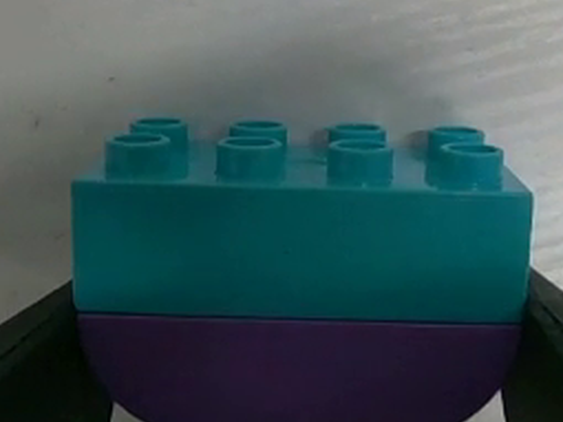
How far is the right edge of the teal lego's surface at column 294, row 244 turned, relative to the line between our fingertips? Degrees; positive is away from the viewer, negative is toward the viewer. 2
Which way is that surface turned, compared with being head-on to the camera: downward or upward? down
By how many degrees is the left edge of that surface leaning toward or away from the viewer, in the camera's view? 1 degree away
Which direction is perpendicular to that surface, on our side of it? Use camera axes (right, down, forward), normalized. [-0.04, 0.20, -0.98]
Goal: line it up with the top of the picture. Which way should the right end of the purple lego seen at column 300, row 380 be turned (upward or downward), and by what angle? turn it 1 degree up
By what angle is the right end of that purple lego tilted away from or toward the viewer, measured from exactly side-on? 0 degrees
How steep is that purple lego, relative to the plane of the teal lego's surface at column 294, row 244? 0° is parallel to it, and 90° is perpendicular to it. 0 degrees
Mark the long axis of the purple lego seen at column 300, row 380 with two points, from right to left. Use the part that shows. column 521, row 383 and column 76, row 376
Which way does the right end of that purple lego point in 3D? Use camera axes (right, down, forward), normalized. [1.00, 0.02, -0.03]
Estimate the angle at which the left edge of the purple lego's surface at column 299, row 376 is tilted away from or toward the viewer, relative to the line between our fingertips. 2 degrees toward
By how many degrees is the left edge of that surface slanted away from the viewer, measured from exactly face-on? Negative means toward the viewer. 1
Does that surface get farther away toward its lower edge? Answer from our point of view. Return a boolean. true
